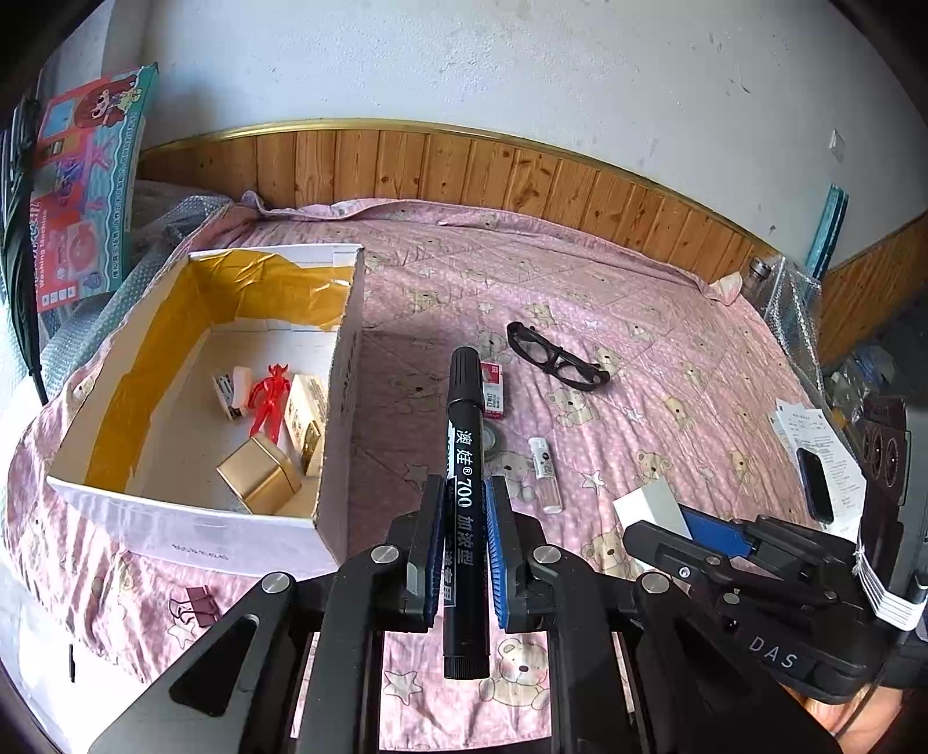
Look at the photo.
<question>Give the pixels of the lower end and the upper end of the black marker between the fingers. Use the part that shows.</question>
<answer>(469, 680) and (463, 346)</answer>
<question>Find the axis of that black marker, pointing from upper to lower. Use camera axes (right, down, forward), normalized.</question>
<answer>[0.01, 0.75, -0.66]</answer>
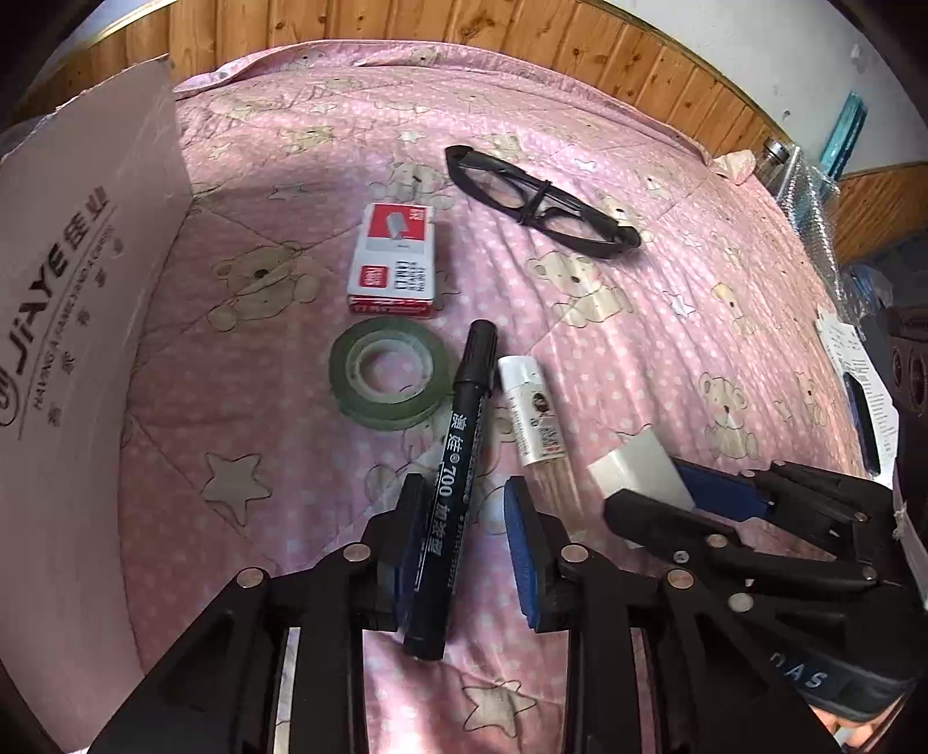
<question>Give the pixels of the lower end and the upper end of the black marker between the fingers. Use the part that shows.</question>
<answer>(419, 659) and (485, 320)</answer>
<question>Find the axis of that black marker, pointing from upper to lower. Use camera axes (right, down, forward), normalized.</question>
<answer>[-0.17, 0.82, -0.54]</answer>
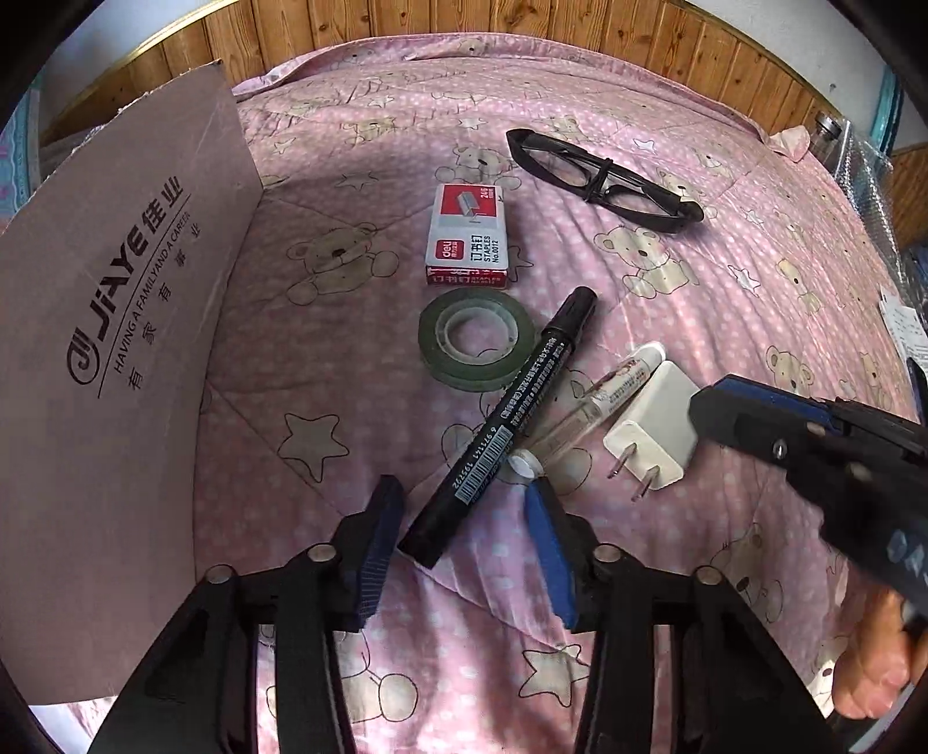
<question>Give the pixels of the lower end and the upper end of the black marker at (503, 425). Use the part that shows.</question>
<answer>(411, 557) and (589, 288)</answer>
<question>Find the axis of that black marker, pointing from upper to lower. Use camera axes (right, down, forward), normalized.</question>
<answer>[-0.56, 0.73, -0.39]</answer>
